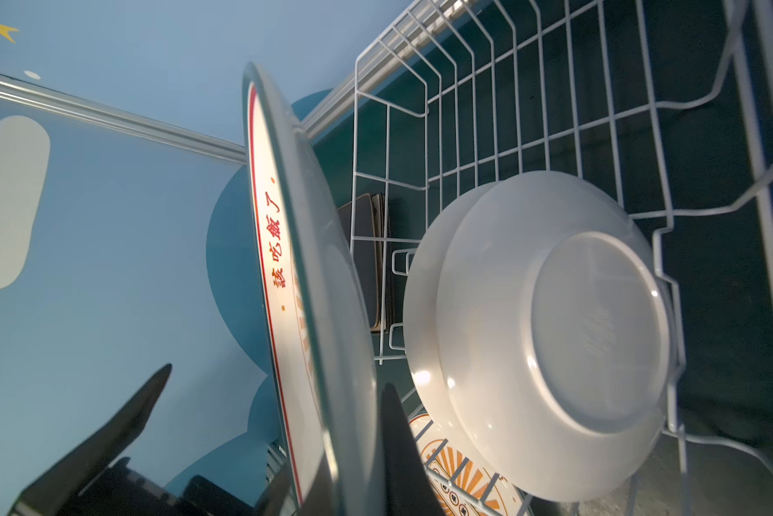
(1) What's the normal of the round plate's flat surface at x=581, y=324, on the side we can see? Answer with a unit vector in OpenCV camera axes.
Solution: (0.33, -0.10, -0.94)
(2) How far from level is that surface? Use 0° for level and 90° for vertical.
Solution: 66 degrees
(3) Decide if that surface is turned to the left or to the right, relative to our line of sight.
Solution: right
